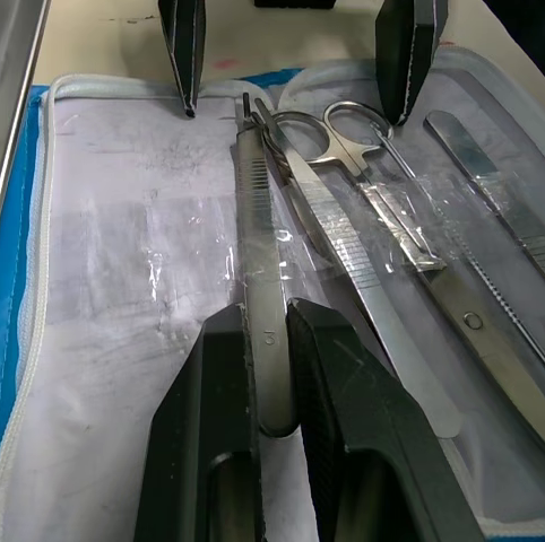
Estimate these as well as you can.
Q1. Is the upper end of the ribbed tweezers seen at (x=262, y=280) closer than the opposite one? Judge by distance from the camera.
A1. no

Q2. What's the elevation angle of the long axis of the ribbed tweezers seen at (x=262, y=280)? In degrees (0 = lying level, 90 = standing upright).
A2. 14°

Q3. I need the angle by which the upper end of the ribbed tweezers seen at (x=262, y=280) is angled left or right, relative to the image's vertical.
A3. left by 6°

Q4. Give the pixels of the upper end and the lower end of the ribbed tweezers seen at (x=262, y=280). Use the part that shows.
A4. (x=246, y=127) and (x=278, y=436)

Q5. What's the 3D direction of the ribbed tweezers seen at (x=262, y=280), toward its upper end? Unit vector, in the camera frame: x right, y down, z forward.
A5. [-0.09, -0.71, 0.70]

